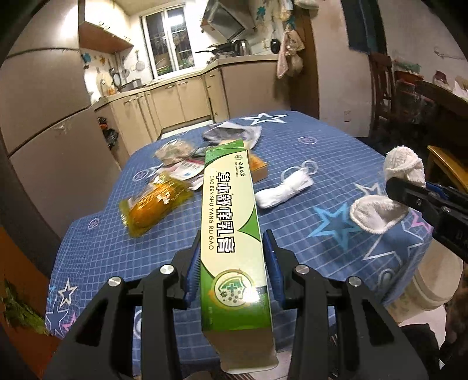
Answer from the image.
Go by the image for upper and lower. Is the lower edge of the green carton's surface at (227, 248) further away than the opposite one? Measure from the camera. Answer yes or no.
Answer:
no
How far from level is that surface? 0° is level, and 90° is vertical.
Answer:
12°
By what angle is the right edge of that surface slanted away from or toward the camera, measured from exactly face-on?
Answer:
toward by 5°
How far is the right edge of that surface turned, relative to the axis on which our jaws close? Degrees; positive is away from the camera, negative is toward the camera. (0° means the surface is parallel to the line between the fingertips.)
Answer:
-3
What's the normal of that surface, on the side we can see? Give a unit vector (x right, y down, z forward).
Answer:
x=-0.05, y=-0.66, z=-0.75
